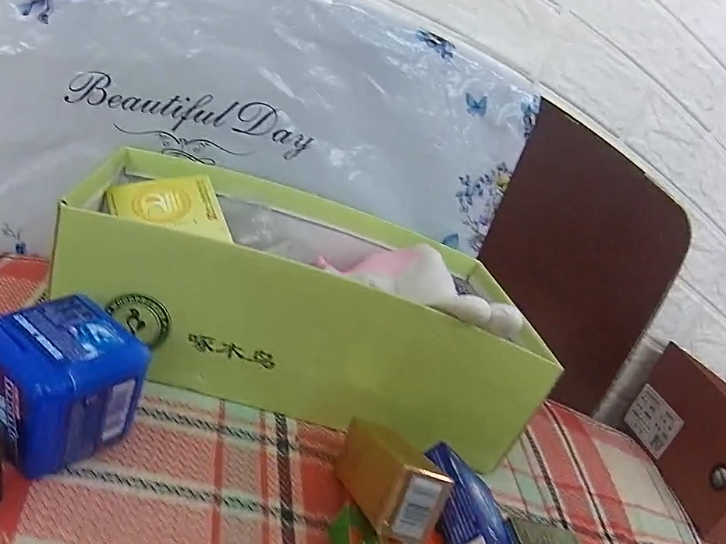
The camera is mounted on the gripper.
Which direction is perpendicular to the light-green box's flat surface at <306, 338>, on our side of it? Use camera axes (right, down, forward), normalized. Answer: (0.14, 0.40, -0.91)
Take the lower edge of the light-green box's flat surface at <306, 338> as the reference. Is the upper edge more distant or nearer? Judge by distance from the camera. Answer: Nearer.
